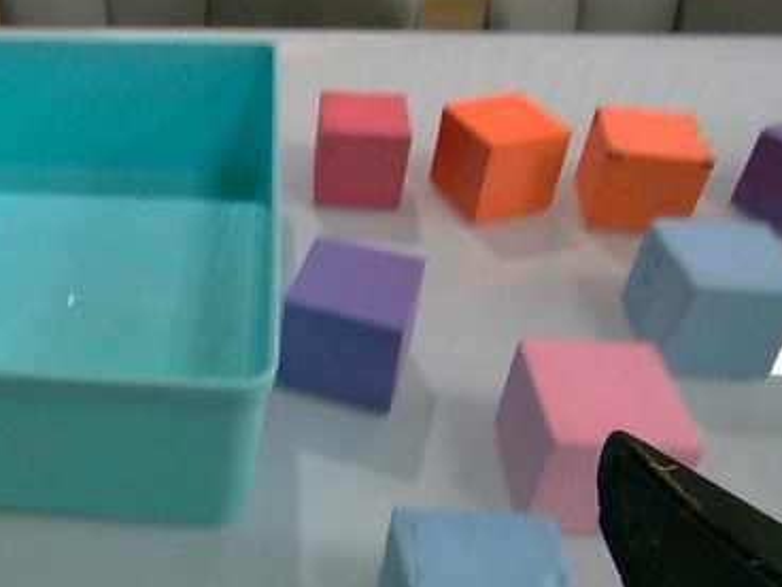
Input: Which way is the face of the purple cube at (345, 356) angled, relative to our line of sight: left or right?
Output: left
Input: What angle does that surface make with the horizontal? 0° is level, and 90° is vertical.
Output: 89°
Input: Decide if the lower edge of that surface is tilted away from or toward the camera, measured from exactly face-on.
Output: away
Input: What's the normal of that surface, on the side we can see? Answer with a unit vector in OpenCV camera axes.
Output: x=-0.21, y=0.60, z=-0.77
